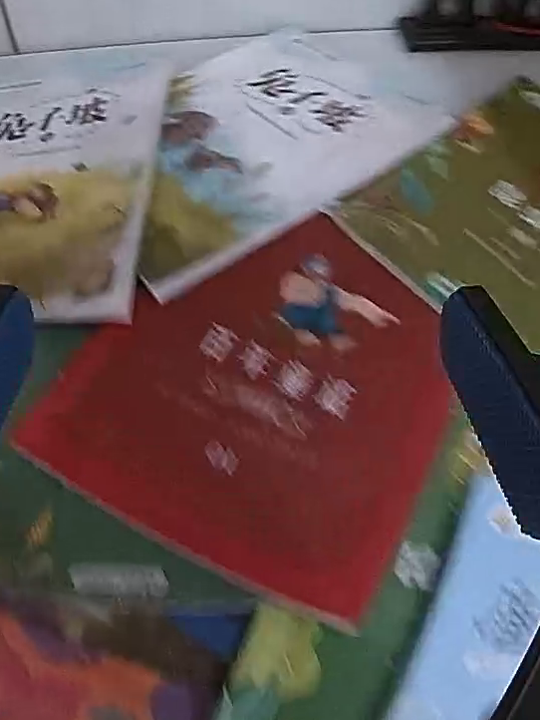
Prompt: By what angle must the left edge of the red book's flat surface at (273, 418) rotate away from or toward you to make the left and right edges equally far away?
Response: Turn it 3 degrees away from me

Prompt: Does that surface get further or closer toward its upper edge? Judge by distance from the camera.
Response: Further

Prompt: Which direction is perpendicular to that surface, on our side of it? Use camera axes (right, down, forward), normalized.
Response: [0.04, -0.44, -0.90]

